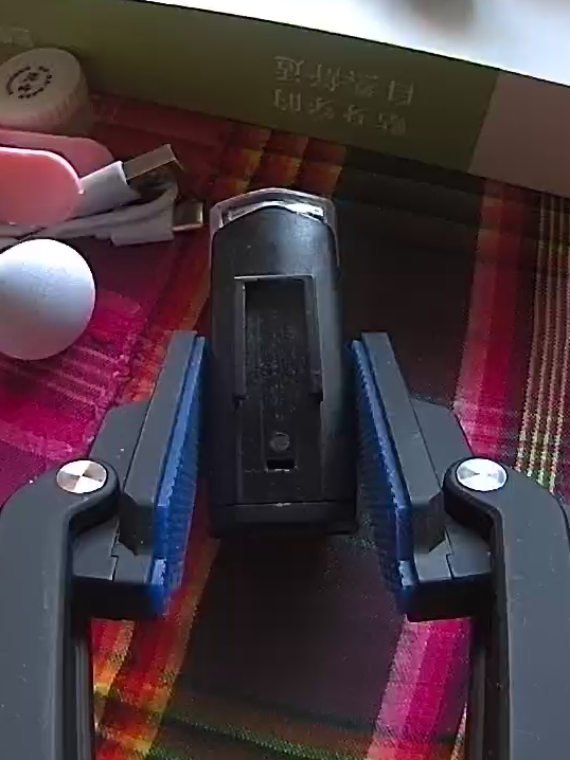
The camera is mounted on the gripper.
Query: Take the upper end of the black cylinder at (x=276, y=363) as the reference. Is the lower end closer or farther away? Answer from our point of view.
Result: closer
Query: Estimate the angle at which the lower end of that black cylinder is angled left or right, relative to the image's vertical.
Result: 1 deg right
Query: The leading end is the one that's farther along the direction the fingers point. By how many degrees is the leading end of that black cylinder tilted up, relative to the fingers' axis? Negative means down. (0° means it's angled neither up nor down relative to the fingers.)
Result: 41
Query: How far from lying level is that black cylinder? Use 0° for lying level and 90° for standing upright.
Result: 5 deg
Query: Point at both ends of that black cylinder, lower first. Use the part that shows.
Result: (x=279, y=535) and (x=274, y=189)
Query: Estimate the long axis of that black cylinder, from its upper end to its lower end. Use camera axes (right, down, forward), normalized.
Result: x=0.02, y=0.96, z=-0.29
